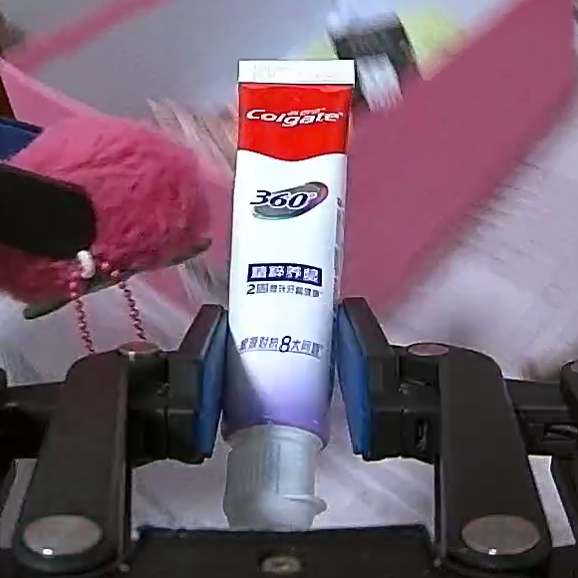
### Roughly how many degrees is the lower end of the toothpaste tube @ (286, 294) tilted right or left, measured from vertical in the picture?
left by 5 degrees

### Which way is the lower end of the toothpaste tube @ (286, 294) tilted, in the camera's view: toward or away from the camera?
toward the camera

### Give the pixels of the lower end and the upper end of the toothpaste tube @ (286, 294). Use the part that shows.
(266, 530) and (304, 57)

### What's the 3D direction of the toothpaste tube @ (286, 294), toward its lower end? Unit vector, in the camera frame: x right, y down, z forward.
[-0.07, 0.94, -0.32]

